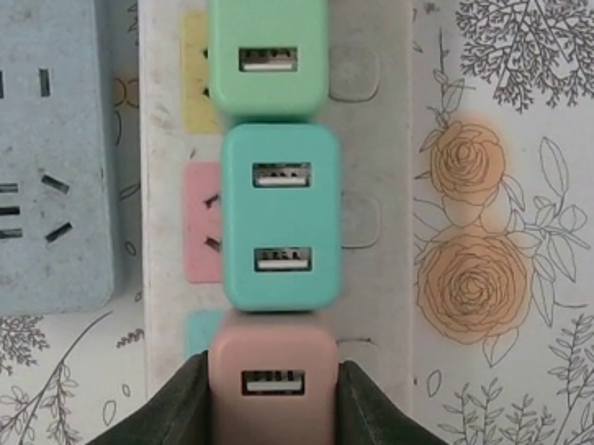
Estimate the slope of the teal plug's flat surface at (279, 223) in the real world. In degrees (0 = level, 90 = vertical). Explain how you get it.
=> Normal (right, down, forward): x=0.10, y=-0.04, z=-0.99
Up: x=0.09, y=-0.05, z=-0.99
Result: 1°.
